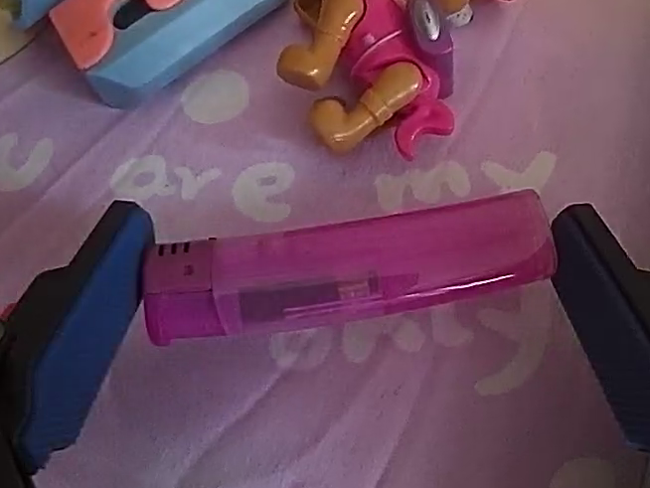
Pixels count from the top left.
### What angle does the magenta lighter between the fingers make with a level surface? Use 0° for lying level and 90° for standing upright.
6 degrees

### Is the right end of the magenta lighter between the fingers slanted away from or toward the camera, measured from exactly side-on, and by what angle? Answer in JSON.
{"direction": "away", "degrees": 5}

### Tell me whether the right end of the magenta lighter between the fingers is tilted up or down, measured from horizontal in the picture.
up

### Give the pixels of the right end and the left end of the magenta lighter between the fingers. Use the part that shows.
549,225 and 142,299

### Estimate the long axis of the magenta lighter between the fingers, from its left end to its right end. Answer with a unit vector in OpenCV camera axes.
[0.98, -0.17, 0.05]

